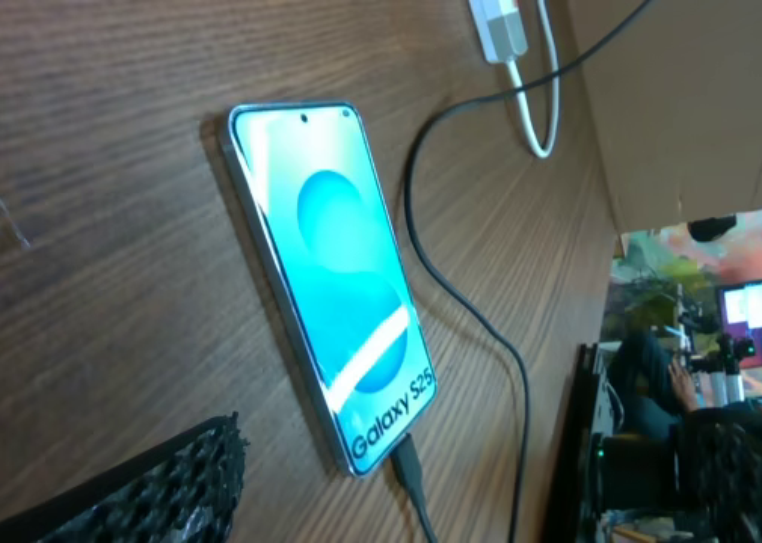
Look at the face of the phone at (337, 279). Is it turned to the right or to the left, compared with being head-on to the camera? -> right
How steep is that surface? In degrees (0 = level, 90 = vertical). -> 2°
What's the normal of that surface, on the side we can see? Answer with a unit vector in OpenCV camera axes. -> x=0.78, y=-0.11, z=-0.62
